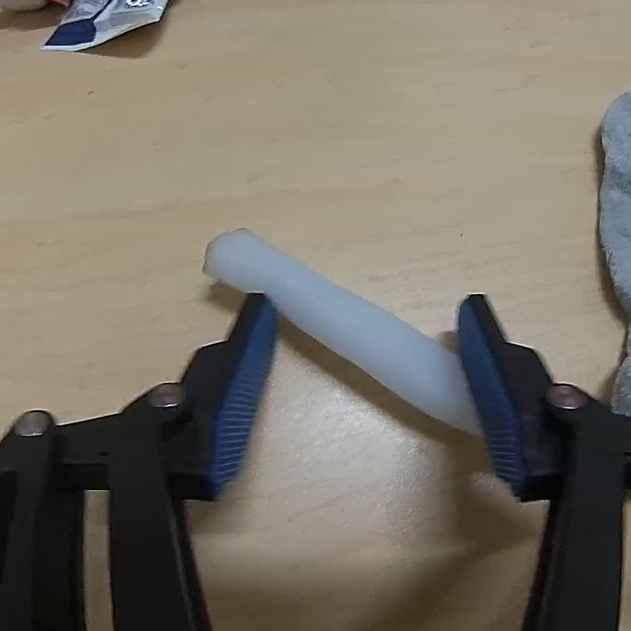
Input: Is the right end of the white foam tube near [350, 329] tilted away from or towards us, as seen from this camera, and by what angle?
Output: 11 degrees towards us.
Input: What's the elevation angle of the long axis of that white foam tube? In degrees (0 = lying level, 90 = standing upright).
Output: 0 degrees.
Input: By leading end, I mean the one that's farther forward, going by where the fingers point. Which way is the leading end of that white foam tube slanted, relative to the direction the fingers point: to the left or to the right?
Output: To the left.
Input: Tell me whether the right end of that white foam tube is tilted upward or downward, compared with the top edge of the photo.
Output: Downward.
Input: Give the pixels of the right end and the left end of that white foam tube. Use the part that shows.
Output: [489, 416] and [217, 233]
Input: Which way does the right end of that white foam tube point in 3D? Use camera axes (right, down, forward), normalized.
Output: (0.79, 0.56, -0.24)
